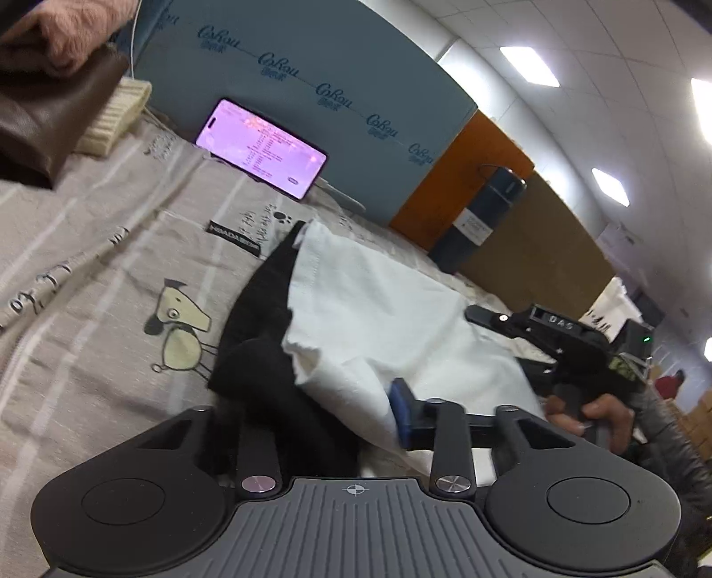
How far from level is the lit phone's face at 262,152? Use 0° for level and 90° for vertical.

68 deg.

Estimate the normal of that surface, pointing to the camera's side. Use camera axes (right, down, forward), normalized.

[0.37, 0.28, -0.89]

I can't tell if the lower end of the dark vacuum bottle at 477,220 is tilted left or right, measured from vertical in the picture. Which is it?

Left.

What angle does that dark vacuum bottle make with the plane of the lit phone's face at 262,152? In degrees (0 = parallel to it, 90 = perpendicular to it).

20 deg.

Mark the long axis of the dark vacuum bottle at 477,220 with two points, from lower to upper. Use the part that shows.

438,267 and 515,173

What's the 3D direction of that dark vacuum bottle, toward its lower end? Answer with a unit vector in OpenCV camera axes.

[-0.56, 0.73, 0.39]

